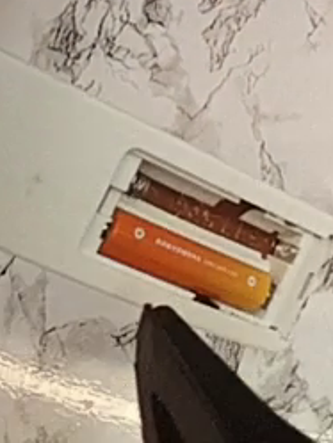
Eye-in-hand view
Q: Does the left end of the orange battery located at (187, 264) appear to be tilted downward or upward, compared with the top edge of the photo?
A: Up
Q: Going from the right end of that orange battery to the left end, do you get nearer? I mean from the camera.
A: Yes
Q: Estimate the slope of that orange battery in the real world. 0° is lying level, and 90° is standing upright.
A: 34°
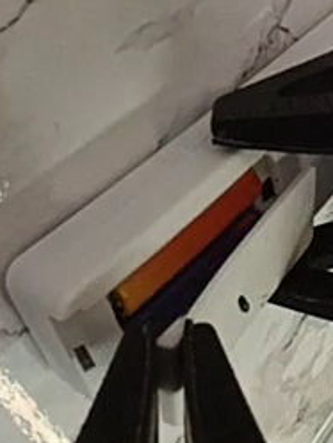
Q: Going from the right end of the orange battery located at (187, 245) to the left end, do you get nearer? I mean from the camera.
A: Yes
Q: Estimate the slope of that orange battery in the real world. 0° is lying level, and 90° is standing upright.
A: 2°
